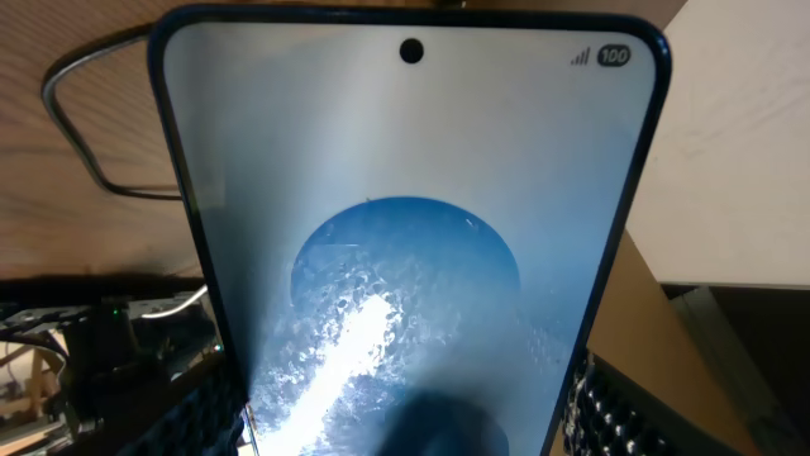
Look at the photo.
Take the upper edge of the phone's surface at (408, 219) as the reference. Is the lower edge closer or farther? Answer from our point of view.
farther
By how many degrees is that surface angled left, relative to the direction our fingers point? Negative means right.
0
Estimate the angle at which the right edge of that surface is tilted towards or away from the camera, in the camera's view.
1 degree towards the camera
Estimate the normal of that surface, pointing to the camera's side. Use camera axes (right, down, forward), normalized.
(-0.02, 0.41, -0.91)
